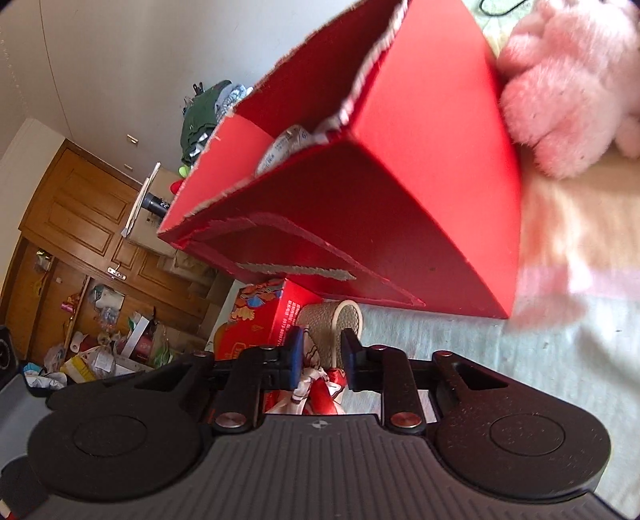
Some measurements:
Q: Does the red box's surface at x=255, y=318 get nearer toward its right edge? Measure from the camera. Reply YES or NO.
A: YES
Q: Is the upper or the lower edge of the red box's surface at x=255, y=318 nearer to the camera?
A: lower
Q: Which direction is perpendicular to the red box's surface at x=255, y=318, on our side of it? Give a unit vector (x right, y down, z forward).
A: [-0.71, -0.44, -0.54]
